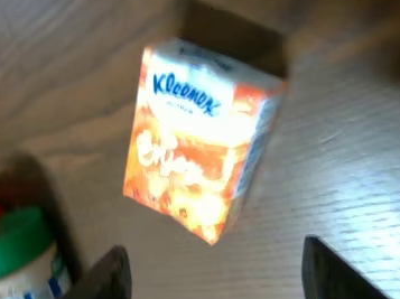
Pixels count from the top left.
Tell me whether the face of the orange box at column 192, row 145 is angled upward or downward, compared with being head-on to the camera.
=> down
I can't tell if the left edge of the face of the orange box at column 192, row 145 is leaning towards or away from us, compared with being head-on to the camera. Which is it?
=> away
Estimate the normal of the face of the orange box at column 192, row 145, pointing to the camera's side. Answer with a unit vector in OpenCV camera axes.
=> (-0.44, 0.40, -0.80)
